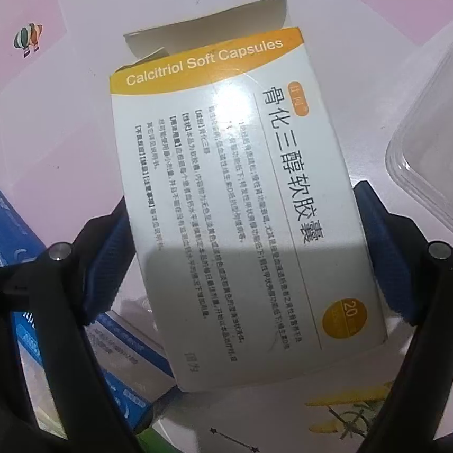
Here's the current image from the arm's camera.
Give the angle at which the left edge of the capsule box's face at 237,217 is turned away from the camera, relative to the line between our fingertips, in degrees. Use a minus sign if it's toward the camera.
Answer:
2
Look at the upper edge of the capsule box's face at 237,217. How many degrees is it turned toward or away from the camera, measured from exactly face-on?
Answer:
toward by 2 degrees
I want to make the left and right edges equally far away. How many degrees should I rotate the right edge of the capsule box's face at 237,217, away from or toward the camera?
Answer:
turn it away from the camera by 4 degrees
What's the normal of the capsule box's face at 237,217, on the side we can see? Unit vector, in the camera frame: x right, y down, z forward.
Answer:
x=-0.11, y=0.06, z=-0.99
